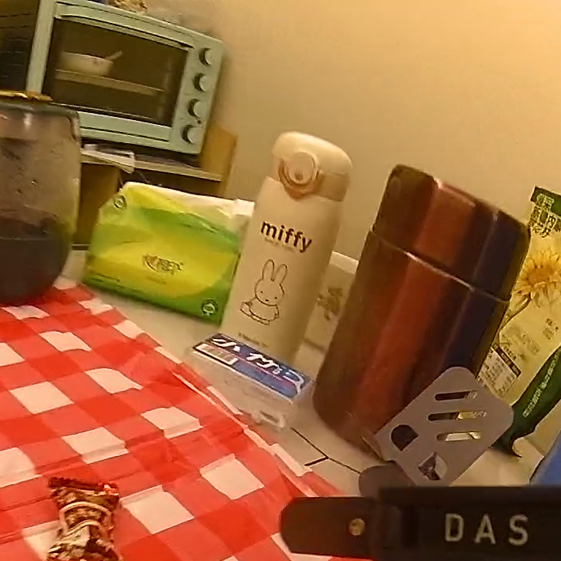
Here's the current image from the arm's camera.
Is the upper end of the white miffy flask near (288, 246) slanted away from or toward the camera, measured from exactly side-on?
toward the camera
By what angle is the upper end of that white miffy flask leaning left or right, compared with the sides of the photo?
17° right
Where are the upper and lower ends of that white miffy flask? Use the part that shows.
(320, 137) and (252, 354)
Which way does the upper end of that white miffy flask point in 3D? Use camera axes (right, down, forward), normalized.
x=0.33, y=-0.91, z=-0.24
